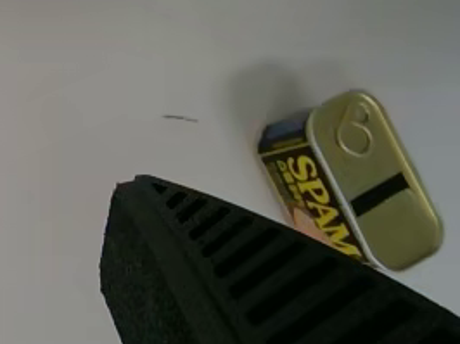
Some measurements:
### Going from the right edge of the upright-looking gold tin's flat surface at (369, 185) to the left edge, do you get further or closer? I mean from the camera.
Closer.

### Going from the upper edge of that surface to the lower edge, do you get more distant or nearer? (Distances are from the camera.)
Nearer.

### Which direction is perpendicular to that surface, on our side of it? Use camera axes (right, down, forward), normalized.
[0.54, -0.12, -0.83]

